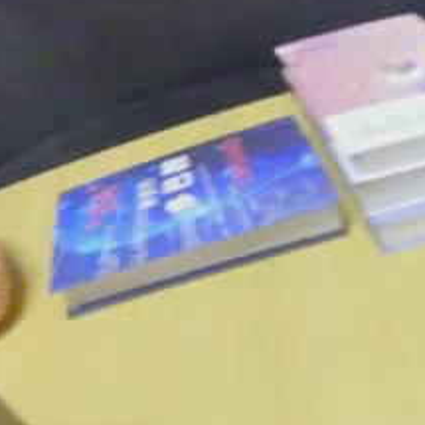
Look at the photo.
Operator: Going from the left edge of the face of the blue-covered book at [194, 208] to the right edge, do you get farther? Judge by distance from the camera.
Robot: No
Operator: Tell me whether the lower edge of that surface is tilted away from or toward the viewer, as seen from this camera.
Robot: Toward
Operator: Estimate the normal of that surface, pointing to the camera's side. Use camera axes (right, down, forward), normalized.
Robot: x=-0.32, y=-0.74, z=-0.59
